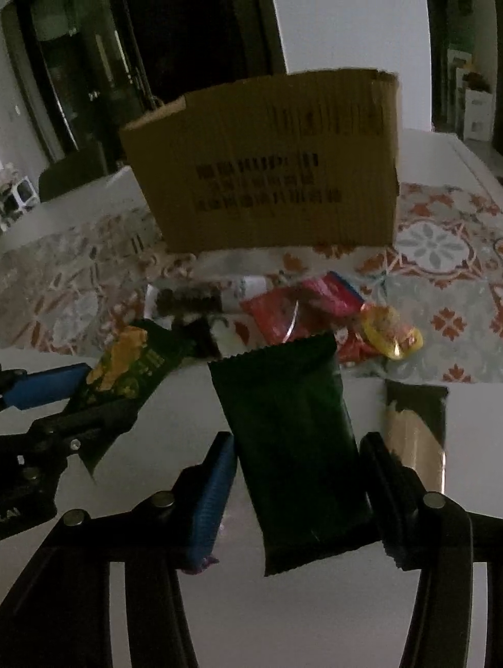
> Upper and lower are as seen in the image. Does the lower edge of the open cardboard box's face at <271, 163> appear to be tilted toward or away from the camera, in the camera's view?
away
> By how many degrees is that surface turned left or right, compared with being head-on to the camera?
14 degrees left
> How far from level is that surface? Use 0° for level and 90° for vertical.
88 degrees
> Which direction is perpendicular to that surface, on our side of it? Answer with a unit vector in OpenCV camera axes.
[-0.23, 0.81, -0.54]
